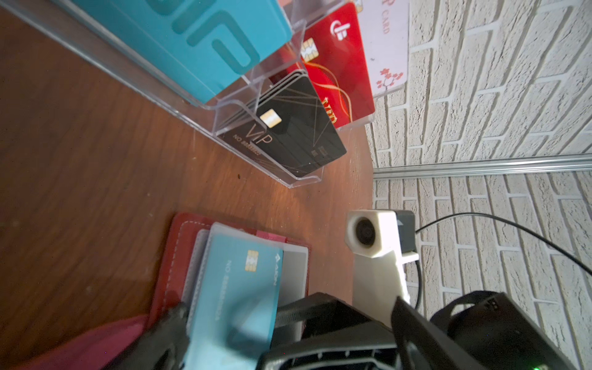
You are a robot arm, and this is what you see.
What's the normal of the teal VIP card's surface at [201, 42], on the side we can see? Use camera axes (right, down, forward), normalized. x=0.25, y=0.88, z=-0.40
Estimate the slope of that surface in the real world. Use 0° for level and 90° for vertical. 68 degrees
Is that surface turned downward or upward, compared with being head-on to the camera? Down
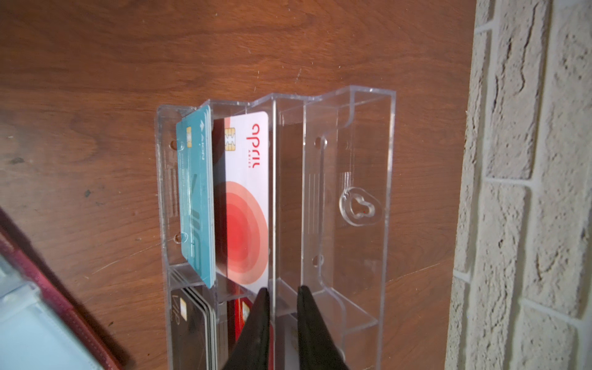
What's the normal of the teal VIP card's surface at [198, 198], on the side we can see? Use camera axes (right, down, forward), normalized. x=-0.70, y=0.08, z=-0.71
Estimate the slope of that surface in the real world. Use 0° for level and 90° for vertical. 72 degrees
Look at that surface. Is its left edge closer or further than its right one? Further
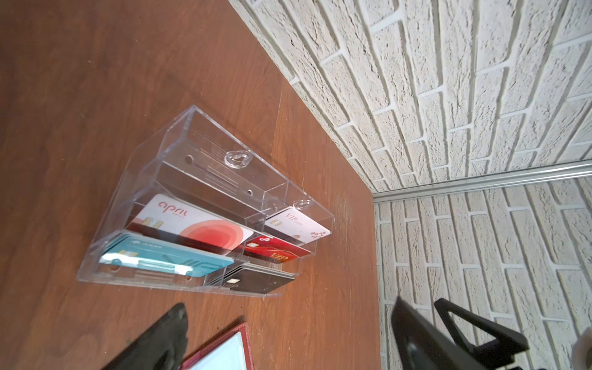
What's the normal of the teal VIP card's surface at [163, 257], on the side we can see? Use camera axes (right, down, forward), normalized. x=0.14, y=0.80, z=-0.59
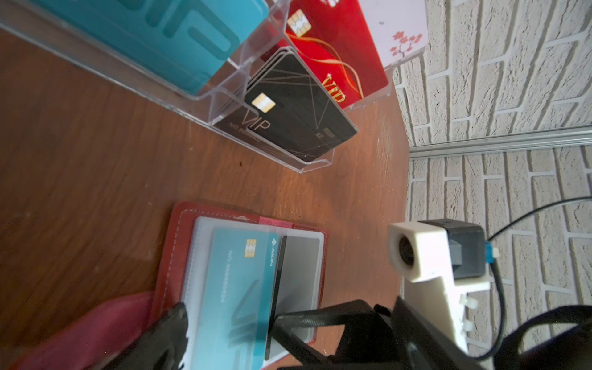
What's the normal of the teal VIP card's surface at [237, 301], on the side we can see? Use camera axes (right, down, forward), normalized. x=0.79, y=-0.01, z=-0.61
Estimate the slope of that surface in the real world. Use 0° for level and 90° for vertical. 2 degrees
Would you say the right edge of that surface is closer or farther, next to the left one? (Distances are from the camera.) Farther
